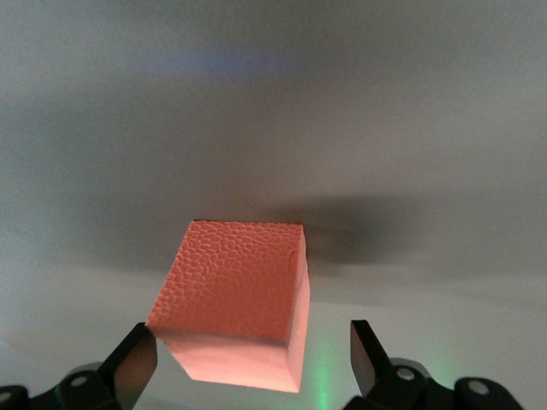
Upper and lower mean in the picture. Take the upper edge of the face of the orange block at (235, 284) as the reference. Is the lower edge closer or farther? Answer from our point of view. Closer
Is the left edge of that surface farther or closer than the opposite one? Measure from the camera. Farther
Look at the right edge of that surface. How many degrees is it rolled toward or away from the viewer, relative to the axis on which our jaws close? Toward by 6 deg
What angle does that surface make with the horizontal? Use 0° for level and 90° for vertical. 89 deg
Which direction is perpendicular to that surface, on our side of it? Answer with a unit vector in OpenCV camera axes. (-0.12, -0.73, -0.67)
